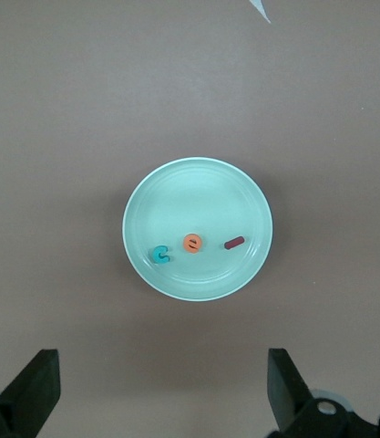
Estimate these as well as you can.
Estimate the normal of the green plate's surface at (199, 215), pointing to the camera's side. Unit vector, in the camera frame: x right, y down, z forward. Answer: (0.00, 0.23, -0.97)
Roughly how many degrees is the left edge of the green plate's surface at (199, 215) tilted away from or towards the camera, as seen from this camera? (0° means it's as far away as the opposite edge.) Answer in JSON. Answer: {"direction": "towards", "degrees": 1}
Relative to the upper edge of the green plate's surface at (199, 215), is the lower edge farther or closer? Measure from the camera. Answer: Farther.
